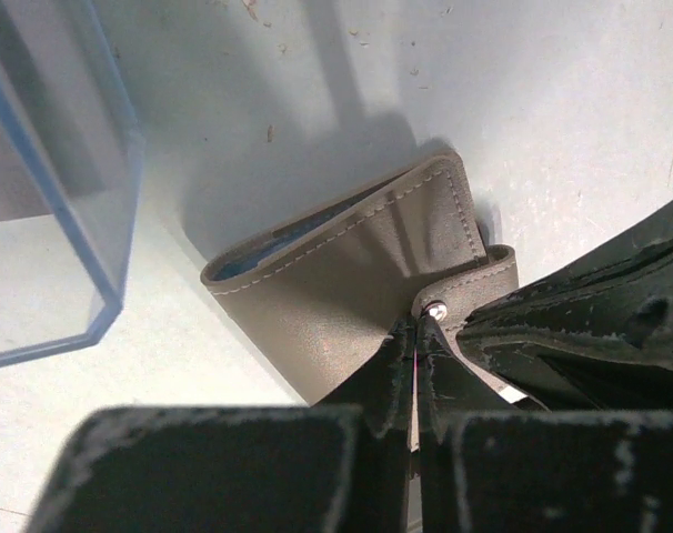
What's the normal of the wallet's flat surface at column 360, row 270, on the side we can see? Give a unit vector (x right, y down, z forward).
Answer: x=0.26, y=0.47, z=-0.84
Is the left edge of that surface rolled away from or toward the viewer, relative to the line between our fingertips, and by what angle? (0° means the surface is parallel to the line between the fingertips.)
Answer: 24° toward the viewer
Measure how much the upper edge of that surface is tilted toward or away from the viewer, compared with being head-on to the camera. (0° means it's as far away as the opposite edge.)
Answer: 30° toward the viewer
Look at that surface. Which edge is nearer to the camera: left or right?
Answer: the left edge
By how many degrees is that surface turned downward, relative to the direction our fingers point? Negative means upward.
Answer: -19
